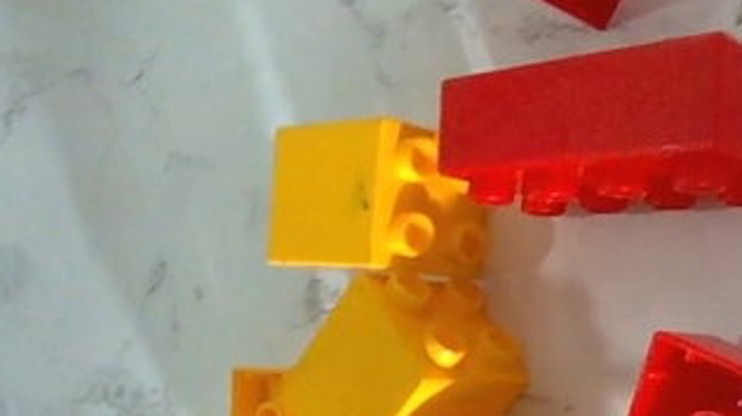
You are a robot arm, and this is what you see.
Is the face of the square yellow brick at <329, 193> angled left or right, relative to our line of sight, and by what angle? left by 54 degrees
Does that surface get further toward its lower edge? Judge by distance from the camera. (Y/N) N
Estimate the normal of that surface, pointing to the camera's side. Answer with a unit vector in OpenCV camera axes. x=-0.78, y=-0.13, z=-0.61
